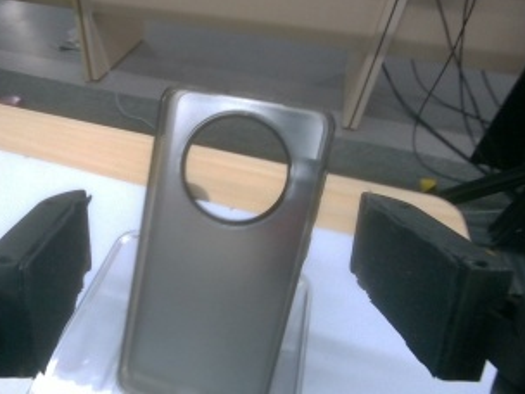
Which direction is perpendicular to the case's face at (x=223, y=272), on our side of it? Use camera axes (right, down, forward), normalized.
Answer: (-0.04, 0.20, -0.98)
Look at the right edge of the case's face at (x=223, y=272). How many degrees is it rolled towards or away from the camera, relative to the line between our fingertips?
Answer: 13 deg towards the camera
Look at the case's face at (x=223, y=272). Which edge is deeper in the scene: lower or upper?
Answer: the lower edge
